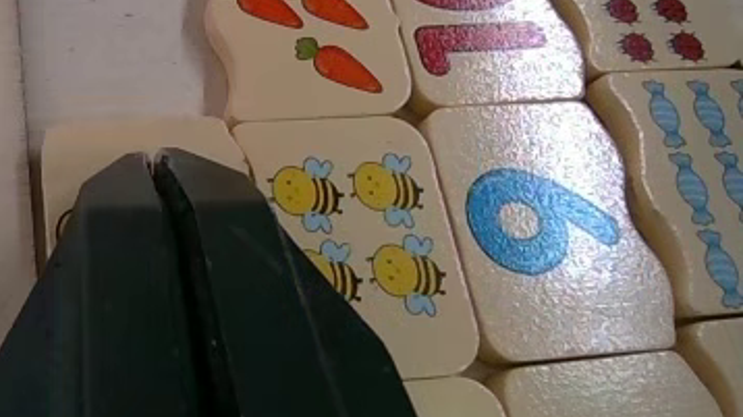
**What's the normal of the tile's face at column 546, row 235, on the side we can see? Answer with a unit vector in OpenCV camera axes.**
x=0.39, y=-0.31, z=-0.87

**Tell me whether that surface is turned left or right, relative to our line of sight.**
Right.

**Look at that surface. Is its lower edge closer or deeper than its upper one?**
Closer.

